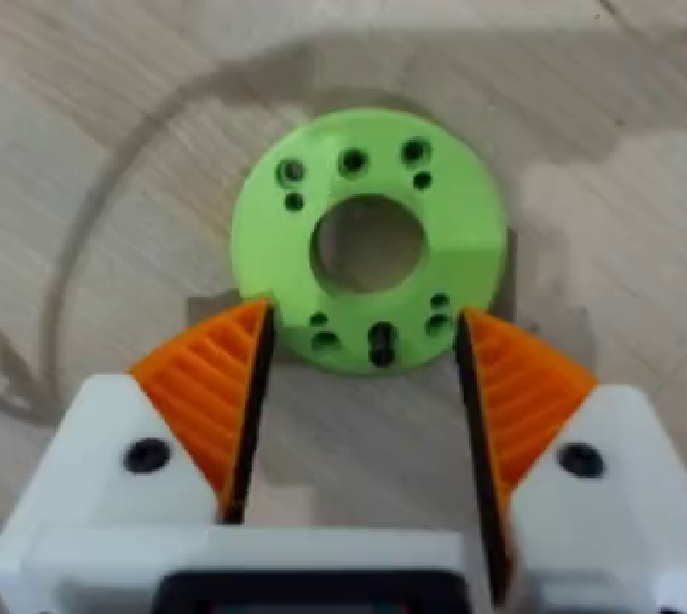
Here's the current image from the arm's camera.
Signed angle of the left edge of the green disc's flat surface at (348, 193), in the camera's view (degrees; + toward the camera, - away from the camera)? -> 0
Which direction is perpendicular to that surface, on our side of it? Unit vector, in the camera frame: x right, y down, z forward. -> [-0.01, 0.31, -0.95]
